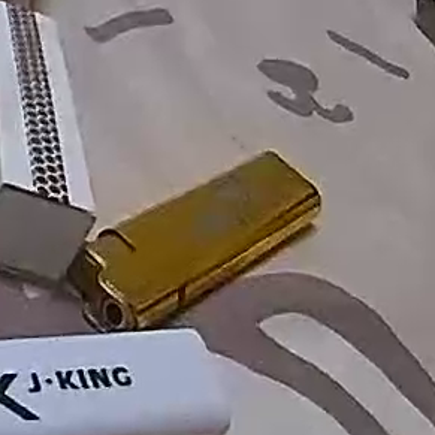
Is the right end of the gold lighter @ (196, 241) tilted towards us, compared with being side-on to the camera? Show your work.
Ends: right (309, 173); left (81, 307)
Axis, left to right (right, down, forward): [0.54, -0.29, 0.79]
Result: No
